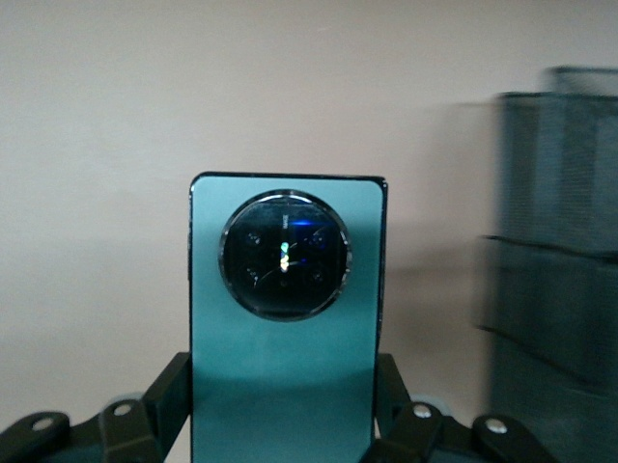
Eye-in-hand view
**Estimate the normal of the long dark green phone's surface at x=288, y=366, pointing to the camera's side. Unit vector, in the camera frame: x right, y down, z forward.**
(-0.01, 0.08, -1.00)

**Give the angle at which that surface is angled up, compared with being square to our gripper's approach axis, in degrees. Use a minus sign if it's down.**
2

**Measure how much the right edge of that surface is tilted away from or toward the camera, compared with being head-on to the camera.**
Toward by 4°

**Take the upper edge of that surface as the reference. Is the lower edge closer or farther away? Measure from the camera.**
Farther away

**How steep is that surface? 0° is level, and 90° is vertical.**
6°

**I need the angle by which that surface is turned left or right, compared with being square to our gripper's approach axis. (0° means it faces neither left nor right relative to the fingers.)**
Left by 1°

